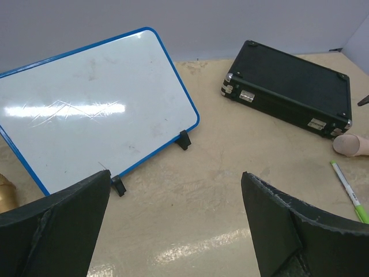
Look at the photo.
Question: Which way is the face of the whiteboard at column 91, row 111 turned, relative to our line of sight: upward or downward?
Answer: upward

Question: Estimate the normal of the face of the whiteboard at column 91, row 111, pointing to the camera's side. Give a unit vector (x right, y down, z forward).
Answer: (0.48, -0.09, -0.87)

